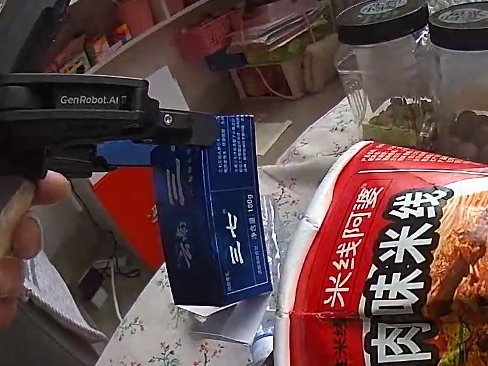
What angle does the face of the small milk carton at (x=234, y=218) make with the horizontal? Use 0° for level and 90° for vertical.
71°
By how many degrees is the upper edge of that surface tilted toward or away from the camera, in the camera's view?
6° away
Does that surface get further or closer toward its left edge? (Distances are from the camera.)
Closer
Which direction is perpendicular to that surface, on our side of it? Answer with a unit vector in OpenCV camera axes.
x=0.49, y=-0.16, z=-0.86
